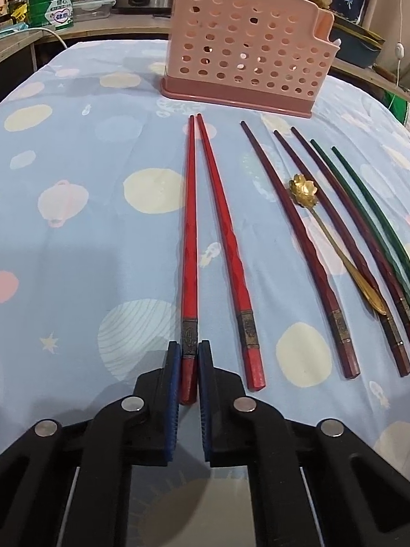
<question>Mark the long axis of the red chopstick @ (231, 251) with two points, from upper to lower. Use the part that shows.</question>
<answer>(197, 114) and (257, 390)</answer>
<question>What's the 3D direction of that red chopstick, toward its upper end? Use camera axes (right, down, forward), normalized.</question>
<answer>[-0.12, -0.86, 0.50]</answer>
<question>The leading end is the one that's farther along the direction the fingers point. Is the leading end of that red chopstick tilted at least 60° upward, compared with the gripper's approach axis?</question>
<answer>No.</answer>
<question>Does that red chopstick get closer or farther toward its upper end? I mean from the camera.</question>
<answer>Farther.</answer>
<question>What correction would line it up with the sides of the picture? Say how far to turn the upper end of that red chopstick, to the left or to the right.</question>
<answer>Turn it right by 12°.</answer>
